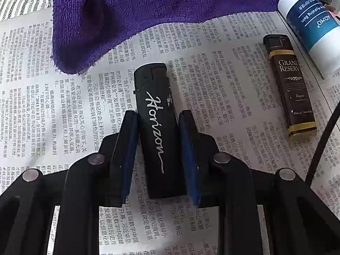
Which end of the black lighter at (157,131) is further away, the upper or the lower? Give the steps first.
Ends: upper (147,63); lower (168,198)
Axis, lower to upper (right, down, forward): (-0.16, -0.95, 0.27)
Result: the upper end

